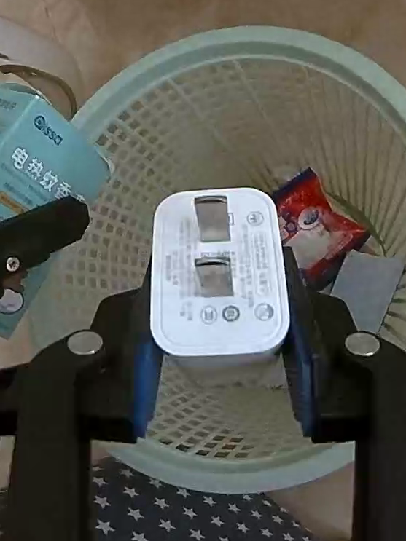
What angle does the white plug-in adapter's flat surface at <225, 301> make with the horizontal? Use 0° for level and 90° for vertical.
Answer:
25 degrees
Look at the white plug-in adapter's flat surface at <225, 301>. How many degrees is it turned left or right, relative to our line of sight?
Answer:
0 degrees
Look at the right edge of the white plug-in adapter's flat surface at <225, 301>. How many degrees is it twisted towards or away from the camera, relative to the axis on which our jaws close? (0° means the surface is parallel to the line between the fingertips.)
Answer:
0 degrees
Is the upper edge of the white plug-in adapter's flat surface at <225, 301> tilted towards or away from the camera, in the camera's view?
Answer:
Away
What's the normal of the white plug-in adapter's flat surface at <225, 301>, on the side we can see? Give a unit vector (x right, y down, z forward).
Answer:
x=-0.04, y=-0.34, z=-0.94
